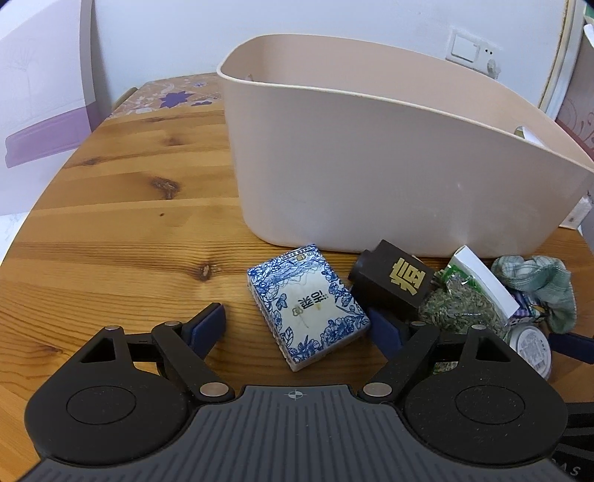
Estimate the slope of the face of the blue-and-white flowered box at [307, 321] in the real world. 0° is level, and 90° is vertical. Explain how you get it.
Normal (right, down, forward): x=-0.04, y=-0.34, z=-0.94
Up: x=0.05, y=-0.64, z=-0.76
Result: 20°
